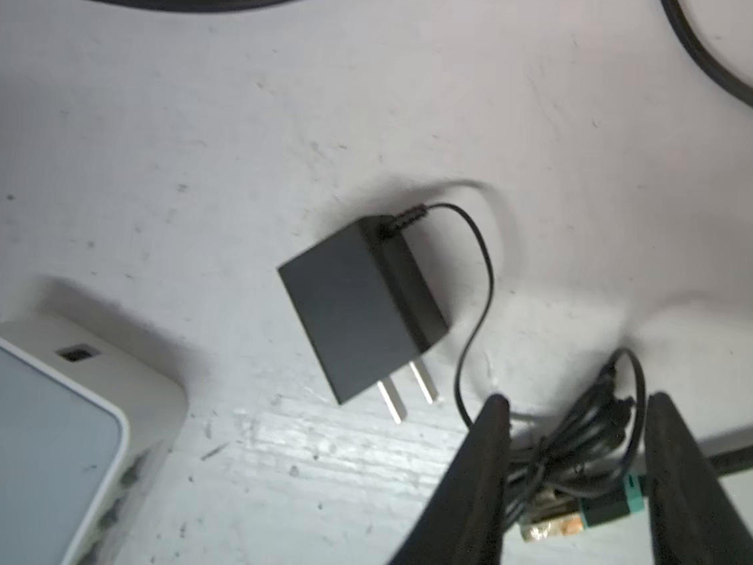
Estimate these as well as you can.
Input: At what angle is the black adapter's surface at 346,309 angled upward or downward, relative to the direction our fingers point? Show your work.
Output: Normal (right, down, forward): (-0.44, 0.13, -0.89)
Fingers: (0.33, -0.64, 0.69)
Result: 33° up.
